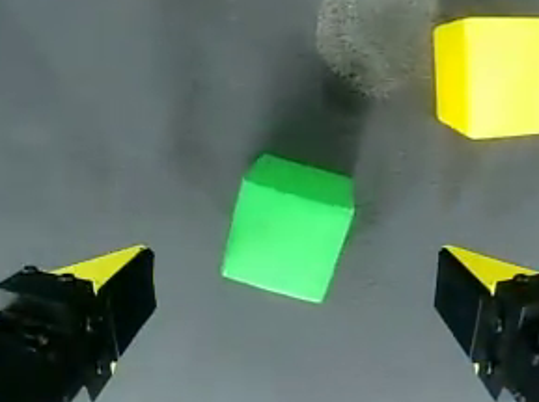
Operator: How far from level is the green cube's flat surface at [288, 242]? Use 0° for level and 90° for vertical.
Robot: 2 deg
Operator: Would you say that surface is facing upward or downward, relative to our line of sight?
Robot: Down
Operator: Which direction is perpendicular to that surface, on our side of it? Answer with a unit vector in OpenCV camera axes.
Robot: (-0.13, 0.33, -0.94)
